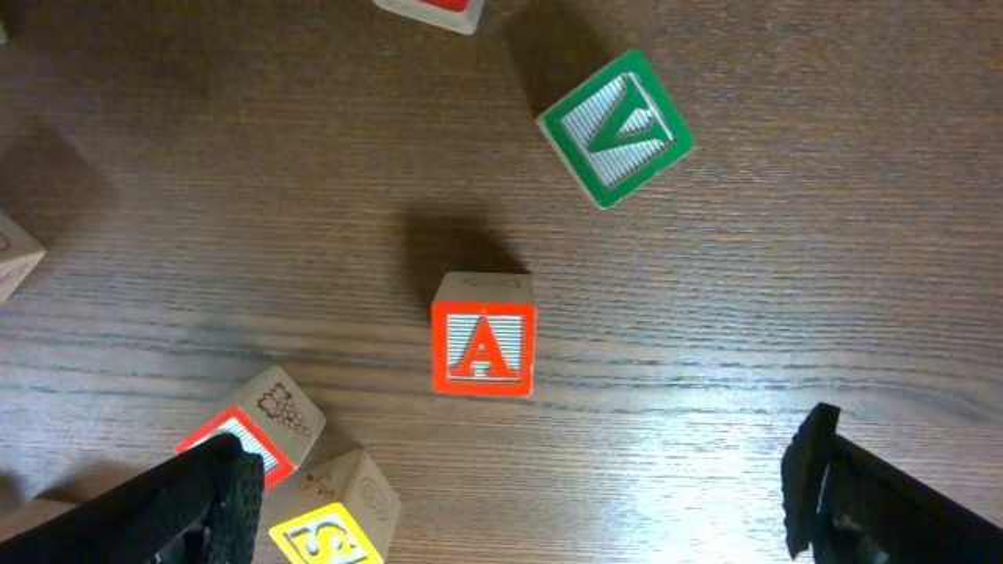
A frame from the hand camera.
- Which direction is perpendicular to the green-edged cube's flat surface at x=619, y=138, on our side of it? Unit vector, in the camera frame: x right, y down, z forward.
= (-0.03, 0.30, -0.95)
